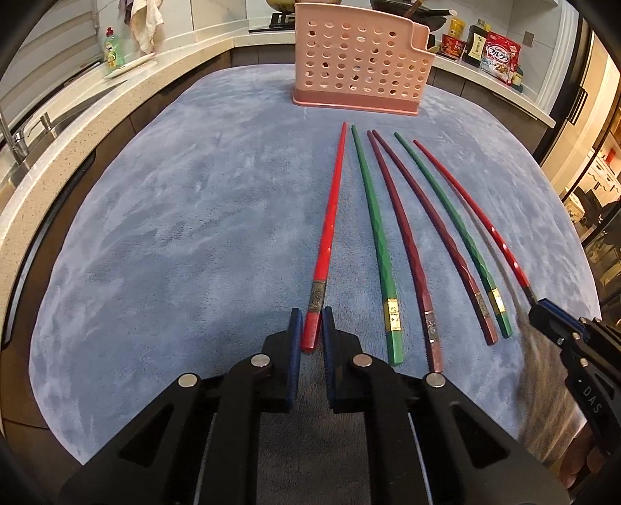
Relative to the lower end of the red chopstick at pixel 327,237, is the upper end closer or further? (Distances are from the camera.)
further

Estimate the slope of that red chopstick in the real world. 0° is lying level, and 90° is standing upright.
0°

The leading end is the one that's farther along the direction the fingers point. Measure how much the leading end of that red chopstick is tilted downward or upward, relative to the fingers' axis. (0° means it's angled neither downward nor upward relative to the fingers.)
up by 42°

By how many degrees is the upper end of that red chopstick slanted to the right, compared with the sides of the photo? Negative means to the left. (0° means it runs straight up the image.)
9

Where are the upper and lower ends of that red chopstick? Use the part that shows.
344,122 and 307,352

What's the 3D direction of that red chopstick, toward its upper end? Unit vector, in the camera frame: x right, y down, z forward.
(0.17, -0.83, 0.52)

